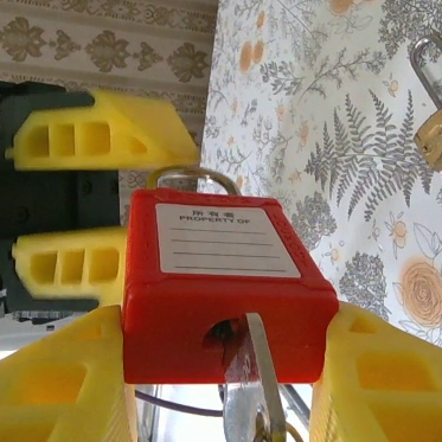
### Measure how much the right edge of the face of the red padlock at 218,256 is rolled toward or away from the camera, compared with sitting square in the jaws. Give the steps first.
Normal (right, down, forward): x=0.11, y=-0.90, z=-0.42
Line between the fingertips: x=1.00, y=-0.02, z=0.01
Result: Away by 7 degrees.

